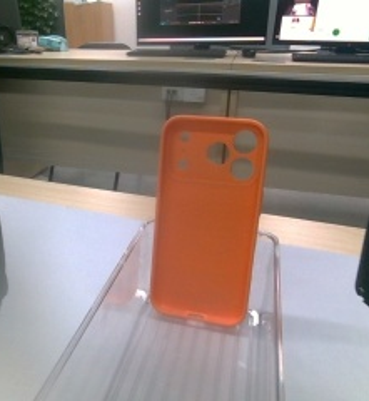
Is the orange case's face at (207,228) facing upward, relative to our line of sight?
No.

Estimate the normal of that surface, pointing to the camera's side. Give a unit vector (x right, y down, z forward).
x=-0.16, y=0.15, z=-0.98

